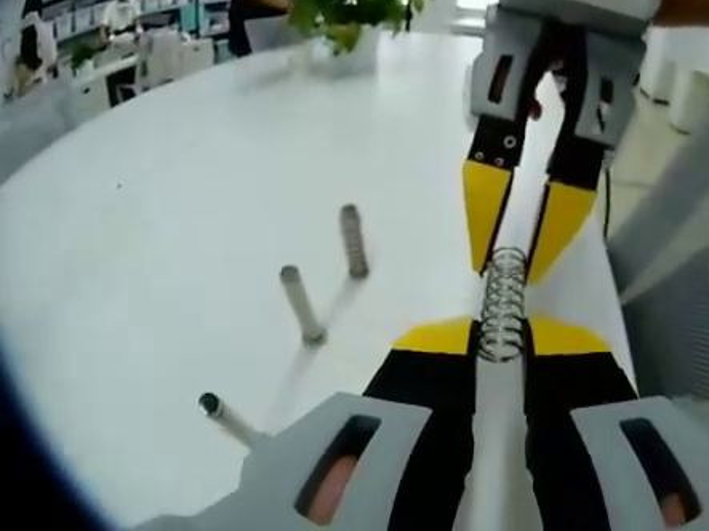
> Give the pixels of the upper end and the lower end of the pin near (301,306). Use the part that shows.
(286,266) and (318,344)
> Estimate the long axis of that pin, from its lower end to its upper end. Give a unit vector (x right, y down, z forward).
x=-0.13, y=-0.72, z=-0.68
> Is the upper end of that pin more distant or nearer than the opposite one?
Nearer
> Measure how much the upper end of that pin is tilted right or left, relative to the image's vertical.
Left by 22 degrees
